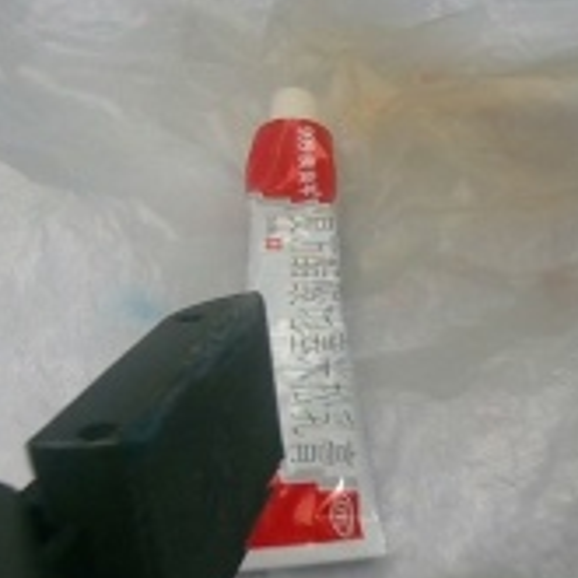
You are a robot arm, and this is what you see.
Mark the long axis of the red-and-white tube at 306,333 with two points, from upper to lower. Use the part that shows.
280,89 and 333,563
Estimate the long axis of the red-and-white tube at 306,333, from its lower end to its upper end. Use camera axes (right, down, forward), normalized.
x=-0.07, y=-0.81, z=0.58
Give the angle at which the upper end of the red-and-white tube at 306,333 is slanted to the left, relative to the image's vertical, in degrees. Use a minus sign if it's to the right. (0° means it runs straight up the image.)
6
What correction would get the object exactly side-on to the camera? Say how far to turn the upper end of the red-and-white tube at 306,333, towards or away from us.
turn it towards us by 35°
